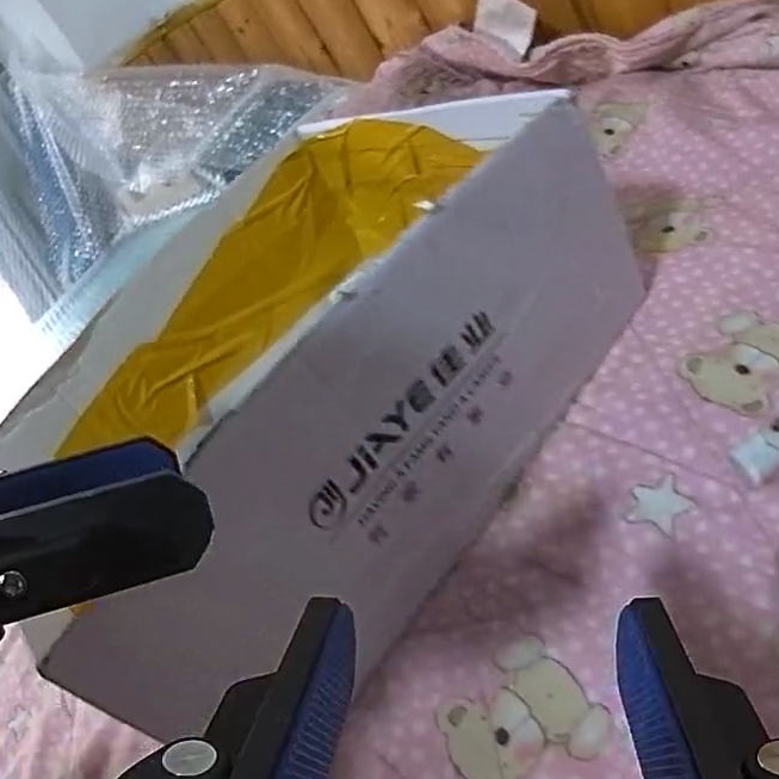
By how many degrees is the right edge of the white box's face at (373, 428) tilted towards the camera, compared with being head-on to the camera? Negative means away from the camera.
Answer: -38
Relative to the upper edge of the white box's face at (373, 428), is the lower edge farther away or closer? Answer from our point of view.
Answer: farther away
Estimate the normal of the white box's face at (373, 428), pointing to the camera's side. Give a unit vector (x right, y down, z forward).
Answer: (0.62, 0.18, -0.76)
